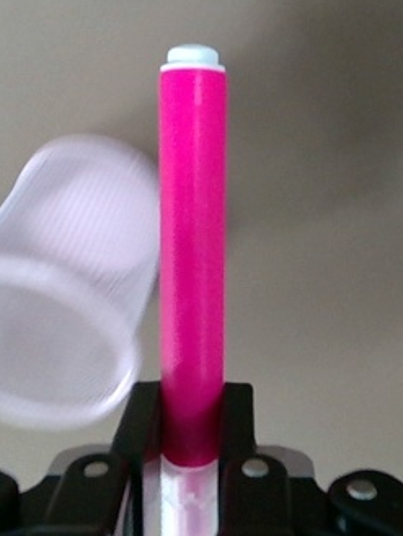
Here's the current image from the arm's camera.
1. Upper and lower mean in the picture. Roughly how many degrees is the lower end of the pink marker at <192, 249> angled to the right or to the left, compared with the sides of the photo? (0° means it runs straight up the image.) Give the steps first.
Ends: lower <191, 466>; upper <194, 44>
Result: 0°
